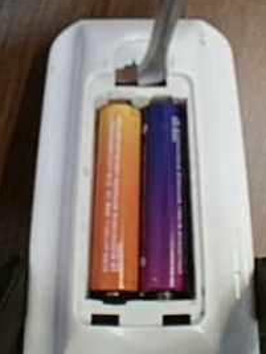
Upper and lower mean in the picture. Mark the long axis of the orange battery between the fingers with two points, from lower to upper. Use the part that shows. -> (116,294) and (120,103)
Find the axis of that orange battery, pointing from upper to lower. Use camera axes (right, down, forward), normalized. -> [-0.01, 0.94, -0.33]
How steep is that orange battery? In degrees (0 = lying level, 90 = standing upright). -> 21 degrees
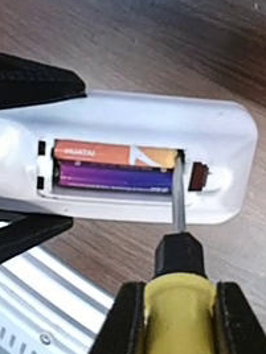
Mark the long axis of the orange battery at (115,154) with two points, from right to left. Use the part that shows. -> (176,159) and (54,149)
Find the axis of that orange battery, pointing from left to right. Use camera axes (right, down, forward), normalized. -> [0.99, 0.07, 0.16]
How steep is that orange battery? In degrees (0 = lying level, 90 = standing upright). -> 33 degrees
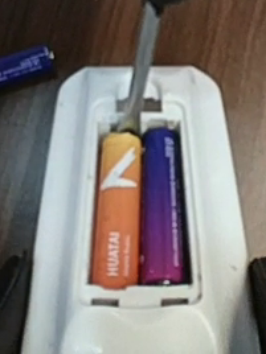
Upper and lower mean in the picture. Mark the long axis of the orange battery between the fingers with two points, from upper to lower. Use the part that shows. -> (125,133) and (110,288)
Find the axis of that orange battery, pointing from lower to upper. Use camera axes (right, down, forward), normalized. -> [0.07, -0.84, 0.54]
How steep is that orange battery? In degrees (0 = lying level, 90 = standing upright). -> 24 degrees
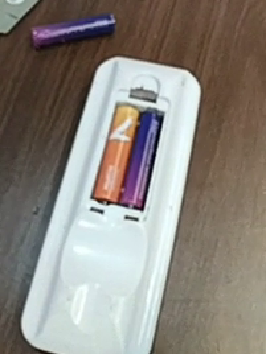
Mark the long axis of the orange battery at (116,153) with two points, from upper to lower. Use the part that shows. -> (128,105) and (104,202)
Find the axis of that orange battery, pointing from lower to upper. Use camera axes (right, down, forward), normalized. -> [0.20, -0.90, 0.38]
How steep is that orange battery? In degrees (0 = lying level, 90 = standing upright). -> 0 degrees
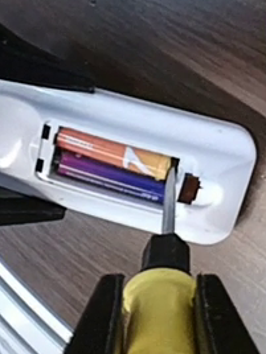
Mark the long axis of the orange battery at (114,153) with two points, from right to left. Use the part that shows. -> (172,170) and (56,135)
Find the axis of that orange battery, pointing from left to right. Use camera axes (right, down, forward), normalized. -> [0.96, 0.28, -0.01]
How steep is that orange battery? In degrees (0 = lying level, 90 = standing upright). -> 27 degrees
